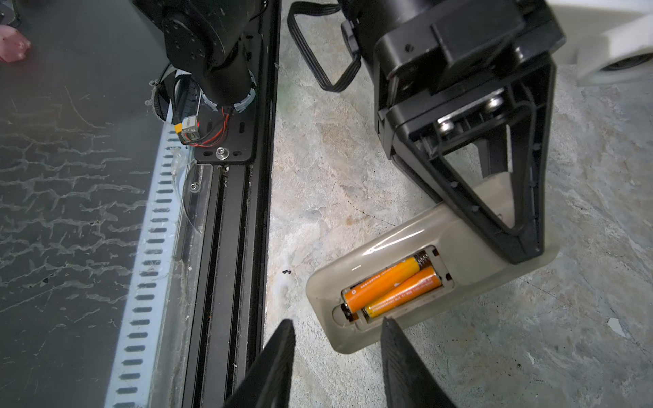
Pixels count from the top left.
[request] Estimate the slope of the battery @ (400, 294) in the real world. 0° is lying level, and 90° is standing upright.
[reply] 23°
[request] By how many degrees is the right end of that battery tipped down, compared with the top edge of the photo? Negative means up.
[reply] -30
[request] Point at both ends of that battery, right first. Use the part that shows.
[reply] (437, 274) and (364, 315)
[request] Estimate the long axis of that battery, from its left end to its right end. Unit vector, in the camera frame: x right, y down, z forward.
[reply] x=0.82, y=-0.53, z=-0.22
